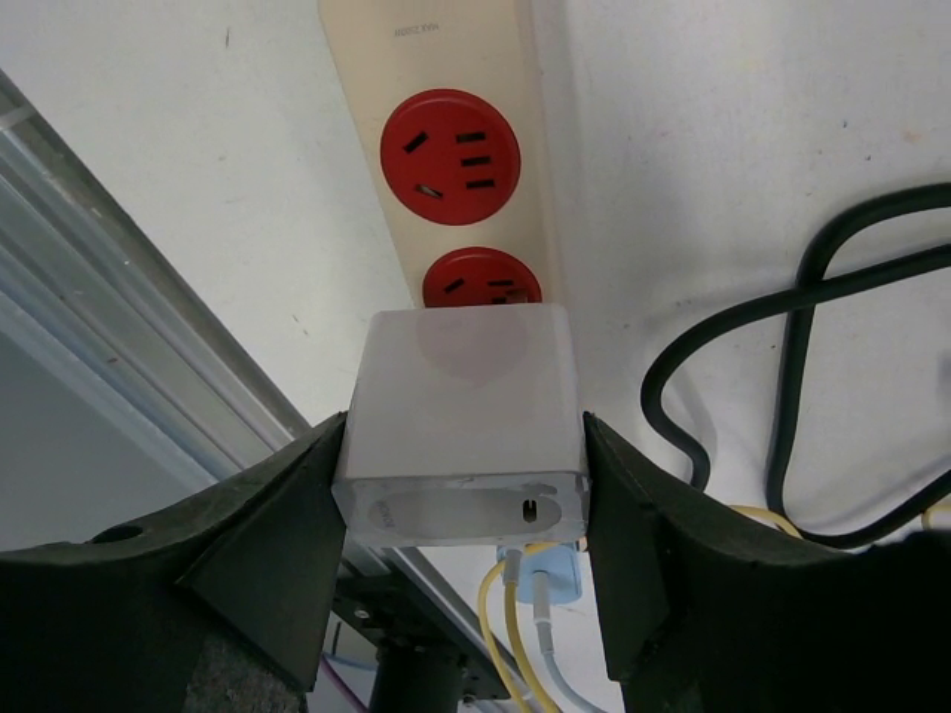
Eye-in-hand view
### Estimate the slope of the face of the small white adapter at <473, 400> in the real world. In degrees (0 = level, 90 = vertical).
88°

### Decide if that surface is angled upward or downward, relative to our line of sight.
up

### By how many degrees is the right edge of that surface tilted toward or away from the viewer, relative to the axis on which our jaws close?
4° toward

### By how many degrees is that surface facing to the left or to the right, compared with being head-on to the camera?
7° left

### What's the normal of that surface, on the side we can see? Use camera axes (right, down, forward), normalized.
(-0.08, -0.72, -0.69)

